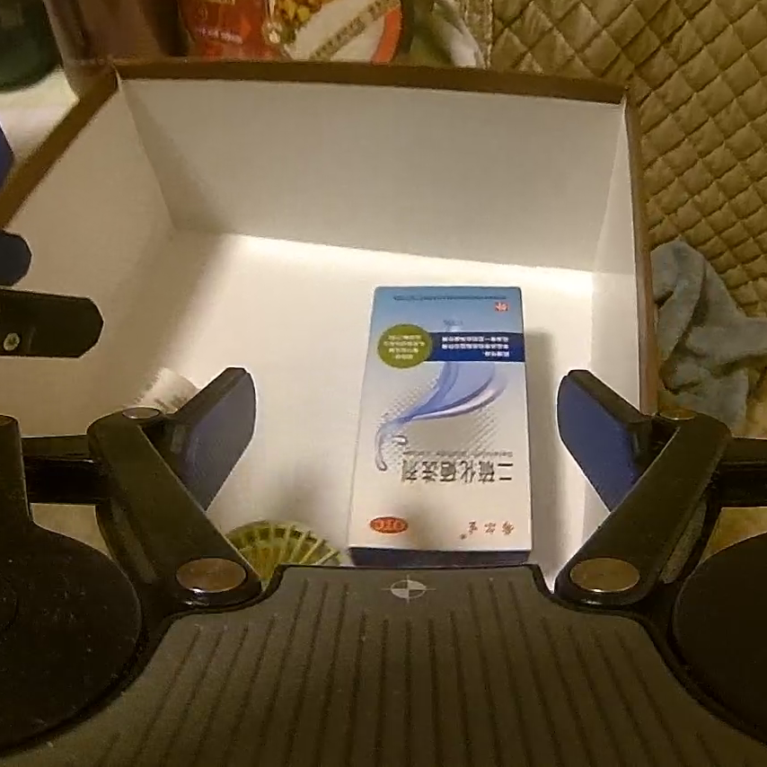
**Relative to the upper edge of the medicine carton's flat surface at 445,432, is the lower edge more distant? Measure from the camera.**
Nope

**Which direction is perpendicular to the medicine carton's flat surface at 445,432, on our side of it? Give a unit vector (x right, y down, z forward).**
x=-0.09, y=-0.50, z=-0.86

